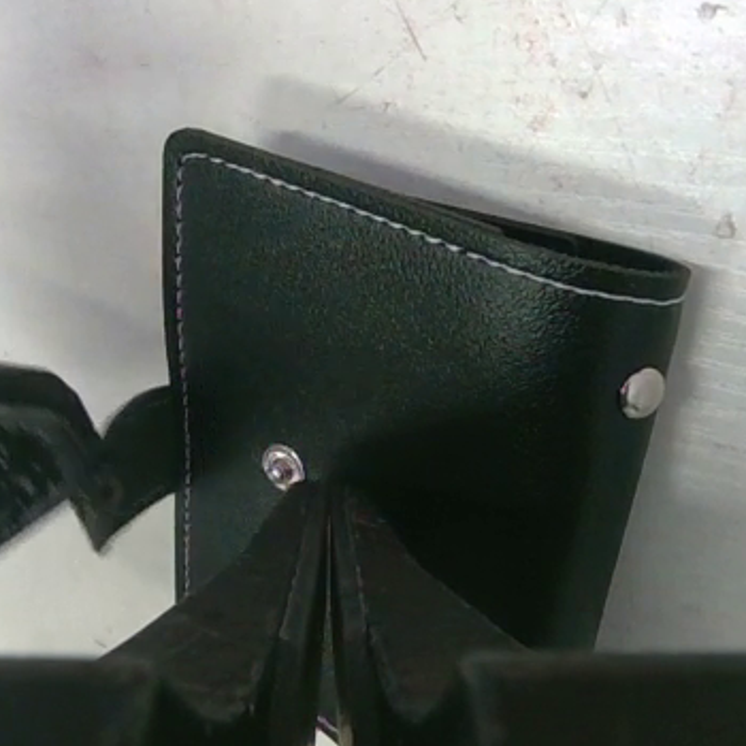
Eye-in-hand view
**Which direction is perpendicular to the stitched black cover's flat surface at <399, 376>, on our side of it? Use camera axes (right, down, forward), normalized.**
x=-0.57, y=0.31, z=-0.76

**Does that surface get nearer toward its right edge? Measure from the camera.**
Yes

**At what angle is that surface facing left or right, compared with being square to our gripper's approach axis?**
39 degrees left

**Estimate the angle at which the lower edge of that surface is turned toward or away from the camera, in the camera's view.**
22 degrees away from the camera

